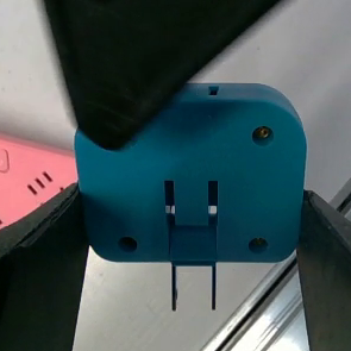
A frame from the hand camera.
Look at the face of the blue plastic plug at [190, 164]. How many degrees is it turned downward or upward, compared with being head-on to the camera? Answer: down by 24°
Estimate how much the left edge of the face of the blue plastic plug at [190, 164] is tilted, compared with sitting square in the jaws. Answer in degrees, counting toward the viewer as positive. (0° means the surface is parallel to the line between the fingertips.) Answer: 0
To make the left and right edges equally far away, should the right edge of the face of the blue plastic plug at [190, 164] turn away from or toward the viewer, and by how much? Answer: turn it away from the viewer by 4°
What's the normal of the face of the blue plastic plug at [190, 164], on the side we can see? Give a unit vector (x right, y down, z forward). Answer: (-0.10, 0.42, -0.90)
